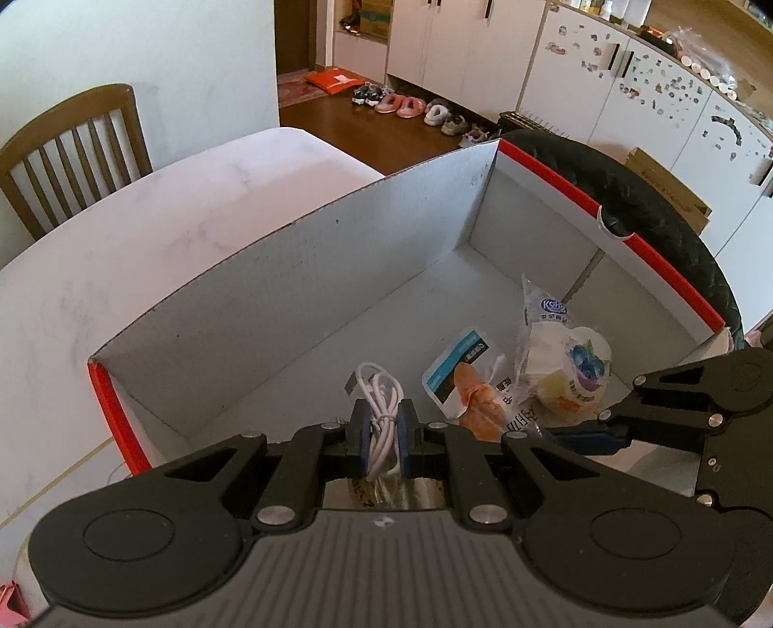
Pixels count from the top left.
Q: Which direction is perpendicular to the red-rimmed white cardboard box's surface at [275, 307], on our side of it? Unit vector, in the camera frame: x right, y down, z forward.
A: x=0.69, y=0.61, z=-0.39
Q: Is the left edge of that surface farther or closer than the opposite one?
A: Closer
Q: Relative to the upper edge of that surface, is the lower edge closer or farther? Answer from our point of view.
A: Farther
